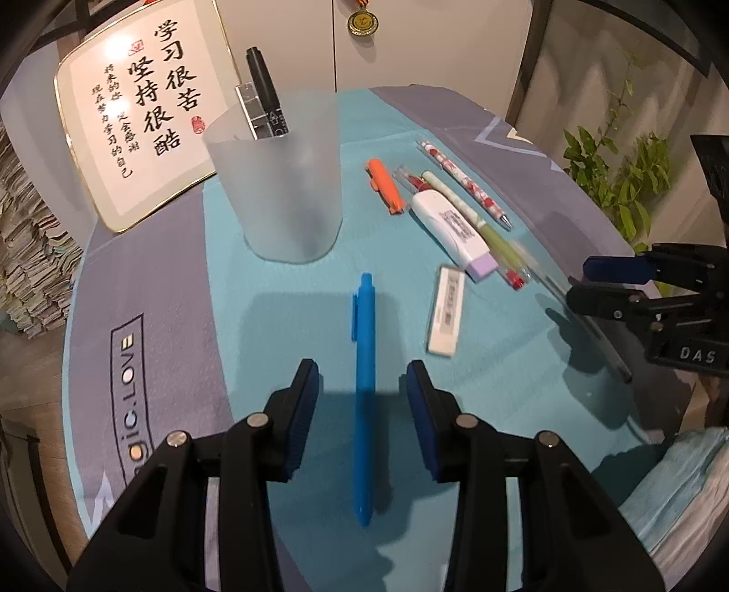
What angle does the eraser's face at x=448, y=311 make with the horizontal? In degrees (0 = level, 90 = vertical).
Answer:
2°.
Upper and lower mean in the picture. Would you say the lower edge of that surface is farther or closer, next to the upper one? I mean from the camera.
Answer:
Closer.
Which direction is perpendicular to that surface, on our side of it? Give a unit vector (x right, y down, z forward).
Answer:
(0.02, -0.47, -0.88)
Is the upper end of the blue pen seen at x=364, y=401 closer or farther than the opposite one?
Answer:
Farther.
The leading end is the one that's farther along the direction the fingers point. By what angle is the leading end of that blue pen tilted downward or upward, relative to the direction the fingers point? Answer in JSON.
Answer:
{"direction": "up", "degrees": 44}
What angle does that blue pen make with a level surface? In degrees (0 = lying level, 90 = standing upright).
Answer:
1°.
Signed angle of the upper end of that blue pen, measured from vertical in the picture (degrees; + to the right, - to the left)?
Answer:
0
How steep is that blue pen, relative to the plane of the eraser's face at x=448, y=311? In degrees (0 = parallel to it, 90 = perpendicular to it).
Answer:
3°.
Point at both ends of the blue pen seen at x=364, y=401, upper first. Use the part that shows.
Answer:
x=364, y=272 and x=364, y=527
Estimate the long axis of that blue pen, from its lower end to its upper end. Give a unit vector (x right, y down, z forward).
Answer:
(0.00, -0.86, 0.51)
